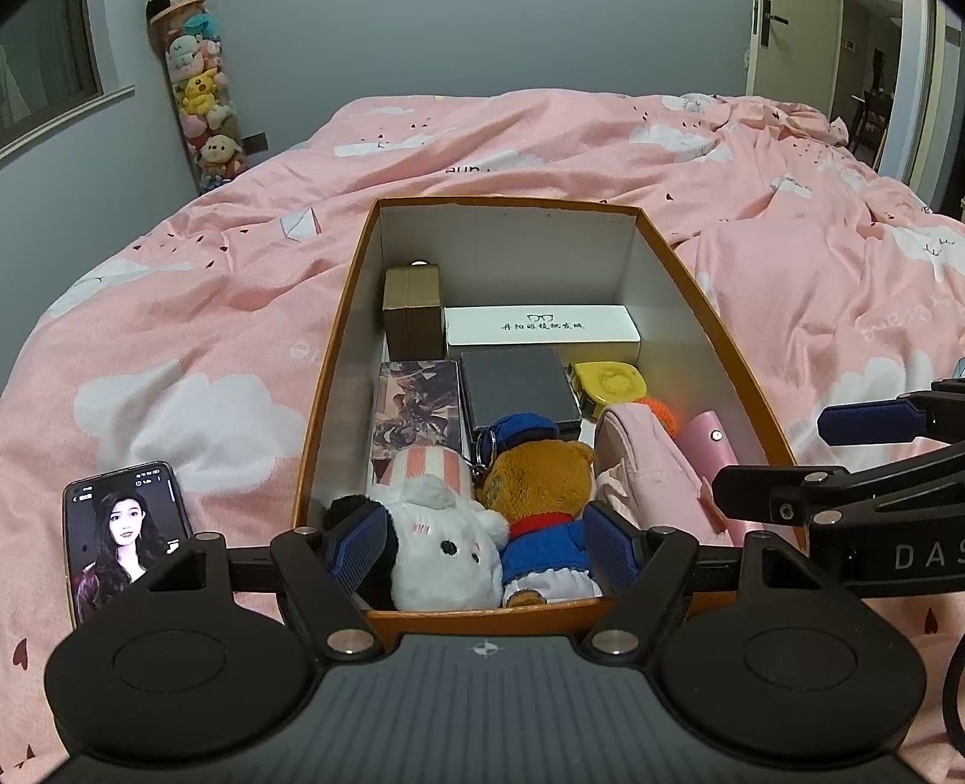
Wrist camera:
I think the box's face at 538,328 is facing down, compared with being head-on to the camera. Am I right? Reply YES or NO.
NO
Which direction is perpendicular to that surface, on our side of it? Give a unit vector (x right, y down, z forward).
[0.01, -0.69, -0.72]
